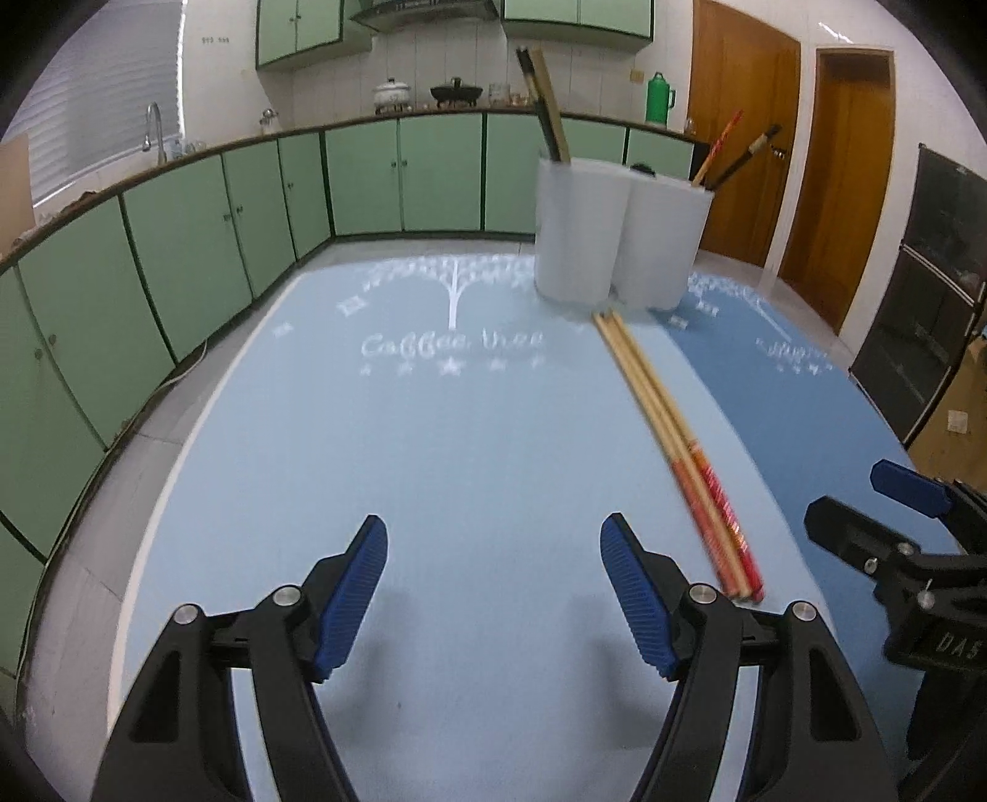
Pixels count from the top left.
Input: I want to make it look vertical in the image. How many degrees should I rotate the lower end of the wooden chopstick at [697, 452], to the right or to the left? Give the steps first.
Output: Ends: lower [763, 600]; upper [611, 313]
Result: turn it left by 28 degrees
